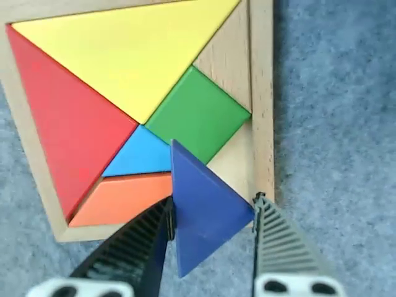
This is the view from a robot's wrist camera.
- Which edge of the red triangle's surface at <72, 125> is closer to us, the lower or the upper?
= Upper
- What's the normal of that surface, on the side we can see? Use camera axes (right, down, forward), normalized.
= [-0.04, 0.42, -0.90]
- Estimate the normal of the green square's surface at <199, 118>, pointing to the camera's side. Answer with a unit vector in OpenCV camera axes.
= [0.00, 0.43, -0.90]
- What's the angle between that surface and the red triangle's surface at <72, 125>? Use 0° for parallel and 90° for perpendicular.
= 2 degrees
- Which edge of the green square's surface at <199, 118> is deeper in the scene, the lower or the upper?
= Lower
